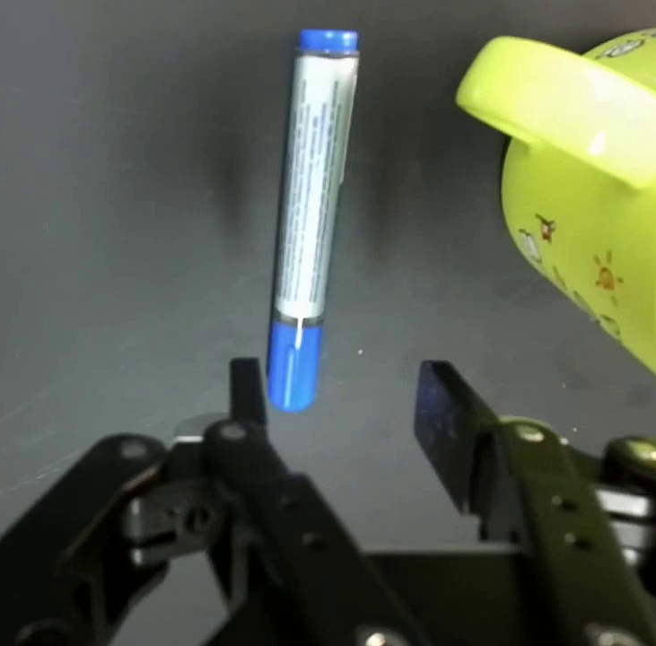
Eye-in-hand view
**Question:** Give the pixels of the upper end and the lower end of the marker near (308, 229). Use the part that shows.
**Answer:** (329, 30) and (289, 411)

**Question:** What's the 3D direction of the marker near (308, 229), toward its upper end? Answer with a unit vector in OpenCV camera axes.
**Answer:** [0.11, -0.91, -0.39]

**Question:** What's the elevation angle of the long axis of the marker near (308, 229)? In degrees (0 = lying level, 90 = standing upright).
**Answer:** 2°

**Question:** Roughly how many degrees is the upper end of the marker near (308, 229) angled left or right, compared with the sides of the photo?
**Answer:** Right by 6°

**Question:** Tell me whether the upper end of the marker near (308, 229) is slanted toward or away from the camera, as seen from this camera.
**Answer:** Toward the camera

